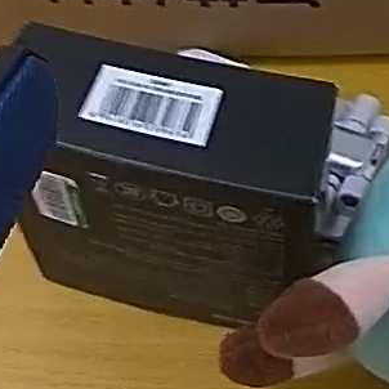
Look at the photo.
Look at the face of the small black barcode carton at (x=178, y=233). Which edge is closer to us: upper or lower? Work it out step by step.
Normal (right, down, forward): (-0.27, 0.83, -0.49)
Result: upper
